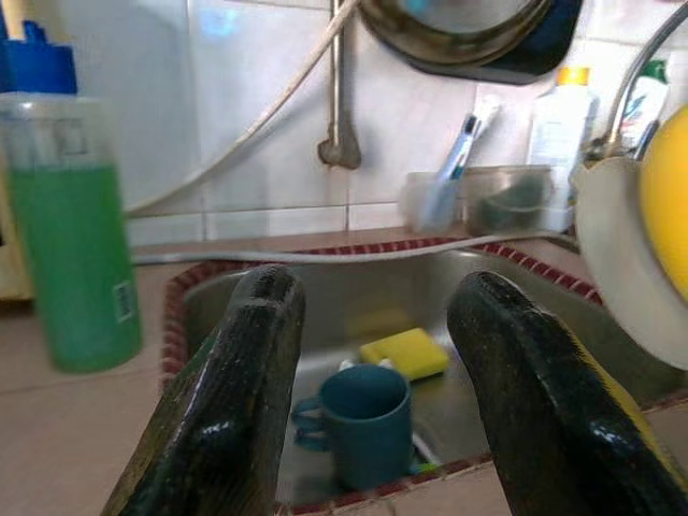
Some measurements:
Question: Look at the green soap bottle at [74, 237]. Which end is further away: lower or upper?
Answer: Lower

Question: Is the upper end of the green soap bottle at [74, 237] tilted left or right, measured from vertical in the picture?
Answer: Left

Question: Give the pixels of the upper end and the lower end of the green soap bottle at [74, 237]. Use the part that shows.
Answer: [44, 93] and [102, 369]

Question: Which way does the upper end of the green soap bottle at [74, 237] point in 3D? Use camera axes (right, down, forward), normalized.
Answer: [0.02, -0.93, -0.35]

